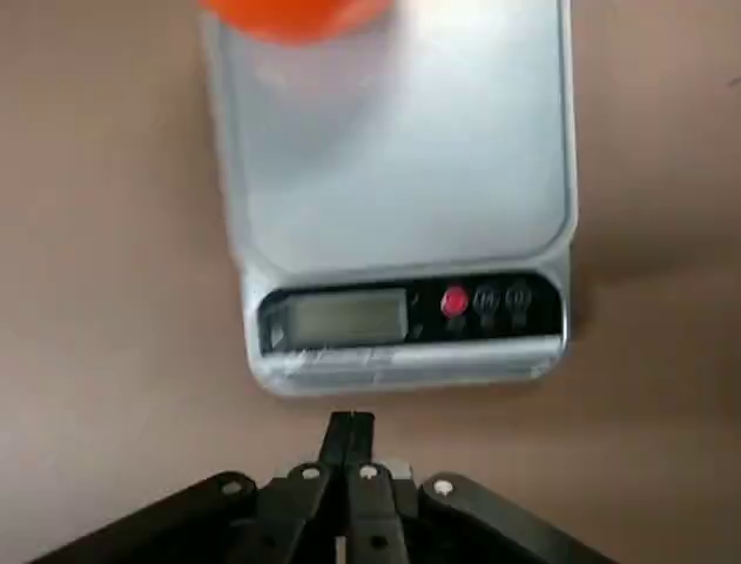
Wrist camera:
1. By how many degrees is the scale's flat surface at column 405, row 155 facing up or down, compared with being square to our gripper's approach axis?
down by 1 degree
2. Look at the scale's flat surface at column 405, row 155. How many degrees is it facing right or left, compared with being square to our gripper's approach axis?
right by 1 degree
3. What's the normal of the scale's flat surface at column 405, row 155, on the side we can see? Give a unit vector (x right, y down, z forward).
[-0.02, 0.12, -0.99]
